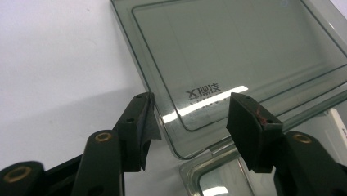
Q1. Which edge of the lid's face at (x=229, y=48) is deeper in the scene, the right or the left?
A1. Right

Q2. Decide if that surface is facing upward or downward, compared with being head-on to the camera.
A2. Up

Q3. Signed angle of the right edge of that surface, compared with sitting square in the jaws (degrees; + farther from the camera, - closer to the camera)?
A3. 14

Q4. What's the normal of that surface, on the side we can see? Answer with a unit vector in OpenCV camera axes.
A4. x=0.23, y=-0.25, z=-0.94

